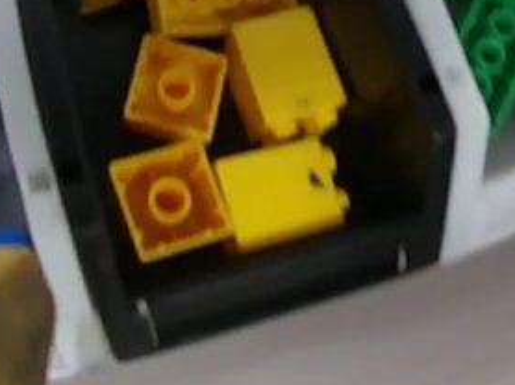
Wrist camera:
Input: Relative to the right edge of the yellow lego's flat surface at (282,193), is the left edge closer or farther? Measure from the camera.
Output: Closer
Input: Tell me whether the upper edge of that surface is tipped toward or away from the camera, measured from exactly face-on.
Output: Away
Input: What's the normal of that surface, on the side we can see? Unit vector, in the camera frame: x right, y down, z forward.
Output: [0.19, -0.16, -0.97]
